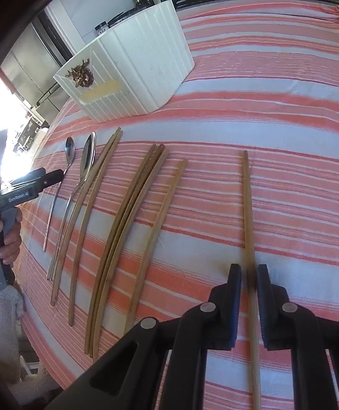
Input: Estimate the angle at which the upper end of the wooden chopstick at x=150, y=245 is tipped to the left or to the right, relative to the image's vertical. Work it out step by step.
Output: Ends: upper x=186, y=159; lower x=127, y=334
Result: 19° right.
